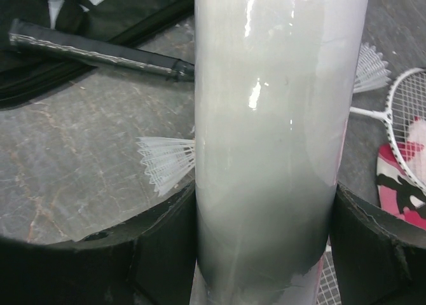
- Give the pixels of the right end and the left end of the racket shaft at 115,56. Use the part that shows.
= 194,73 and 8,33
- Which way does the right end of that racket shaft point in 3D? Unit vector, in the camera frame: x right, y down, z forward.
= [0.99, 0.15, 0.05]
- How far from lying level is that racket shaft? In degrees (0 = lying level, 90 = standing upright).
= 1°.
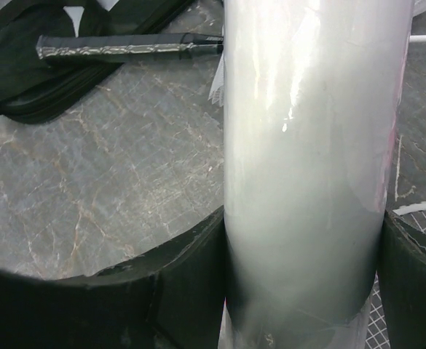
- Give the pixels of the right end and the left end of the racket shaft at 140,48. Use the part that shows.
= 223,43 and 37,53
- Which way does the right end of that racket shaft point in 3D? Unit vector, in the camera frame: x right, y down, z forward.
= [0.95, -0.05, -0.29]
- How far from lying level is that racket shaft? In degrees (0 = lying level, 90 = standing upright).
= 2°.
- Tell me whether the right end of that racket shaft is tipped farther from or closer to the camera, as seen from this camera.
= Closer to the camera.
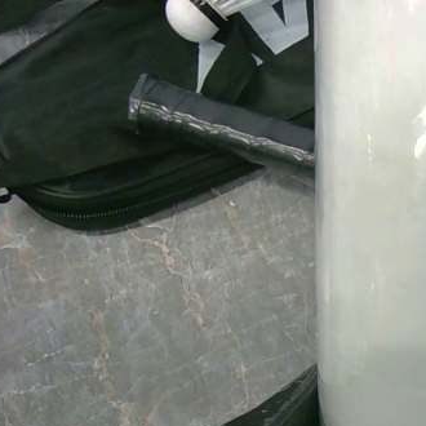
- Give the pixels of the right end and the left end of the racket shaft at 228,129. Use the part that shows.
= 316,156 and 129,98
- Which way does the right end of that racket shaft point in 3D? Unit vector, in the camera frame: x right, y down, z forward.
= [0.92, 0.26, -0.31]
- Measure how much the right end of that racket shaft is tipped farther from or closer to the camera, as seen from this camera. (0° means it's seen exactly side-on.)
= 19° closer to the camera.
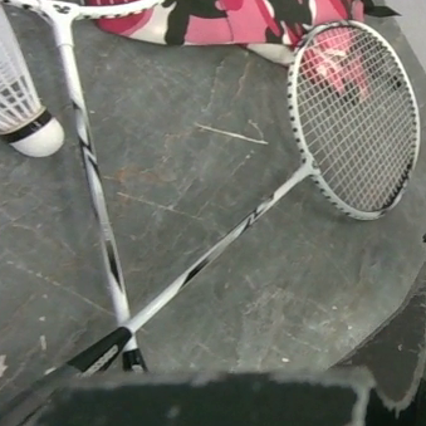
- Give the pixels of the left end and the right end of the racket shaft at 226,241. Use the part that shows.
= 130,328 and 311,165
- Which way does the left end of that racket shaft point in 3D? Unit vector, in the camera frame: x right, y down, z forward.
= [-0.58, 0.50, -0.64]
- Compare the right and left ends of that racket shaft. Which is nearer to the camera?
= The left end.
